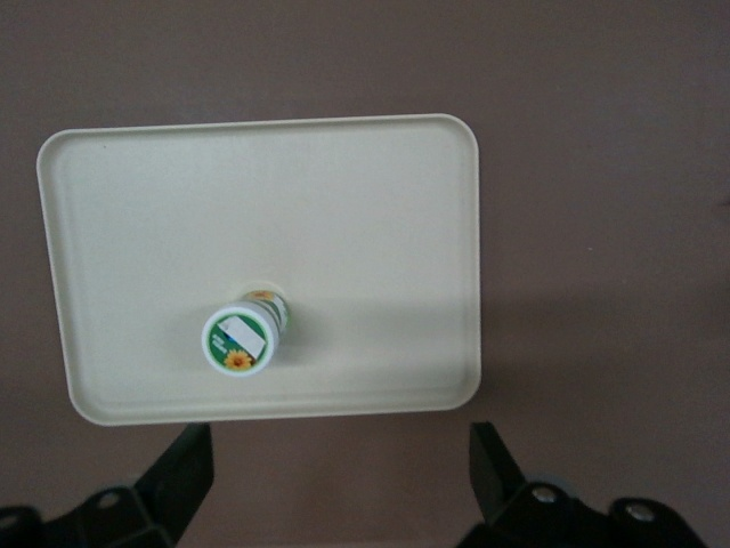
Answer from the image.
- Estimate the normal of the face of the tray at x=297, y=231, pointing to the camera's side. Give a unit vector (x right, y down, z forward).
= [0.01, 0.14, -0.99]
